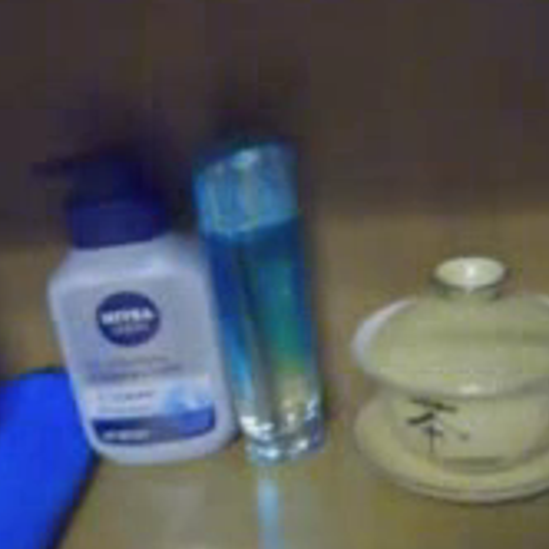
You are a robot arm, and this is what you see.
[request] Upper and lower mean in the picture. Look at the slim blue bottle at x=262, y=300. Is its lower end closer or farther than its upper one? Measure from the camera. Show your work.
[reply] Ends: lower x=293, y=461; upper x=233, y=141
Axis, upper to lower (right, down, forward): [0.14, 0.89, 0.44]
Result: farther
